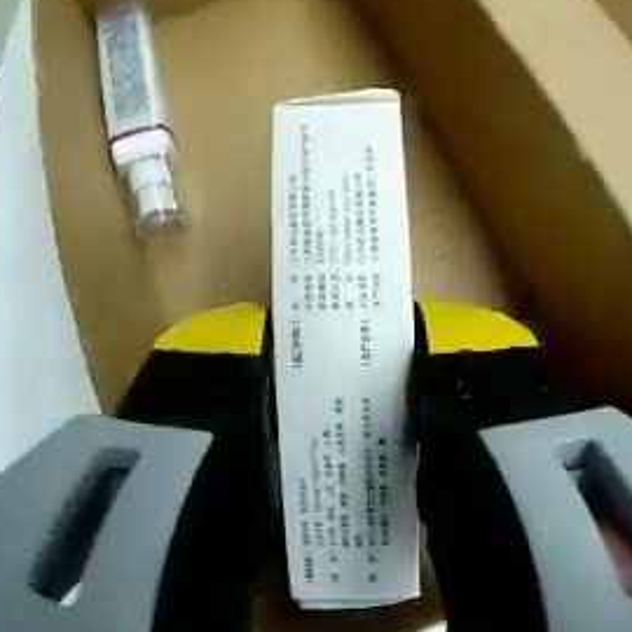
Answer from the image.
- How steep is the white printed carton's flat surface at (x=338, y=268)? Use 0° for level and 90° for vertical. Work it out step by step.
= Normal (right, down, forward): x=-0.07, y=0.05, z=-1.00
Up: x=-0.03, y=-0.09, z=-1.00
Result: 8°
